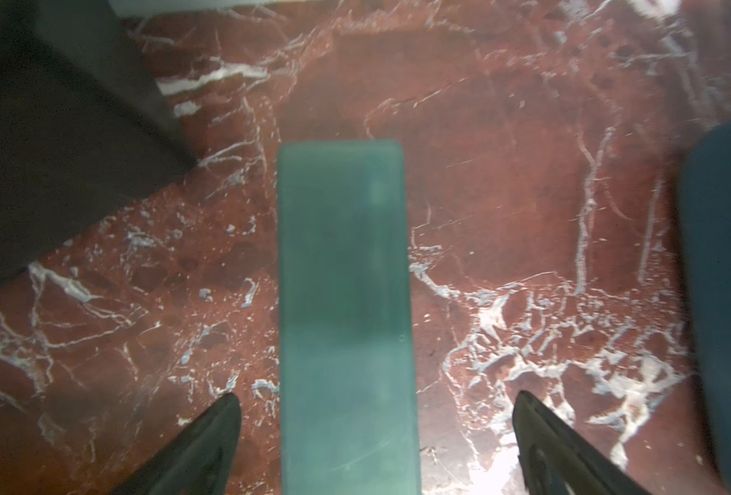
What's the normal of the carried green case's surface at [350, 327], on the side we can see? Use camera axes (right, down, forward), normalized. (0.01, -0.08, -1.00)
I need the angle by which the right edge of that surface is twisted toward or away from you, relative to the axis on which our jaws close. away from me by 3°
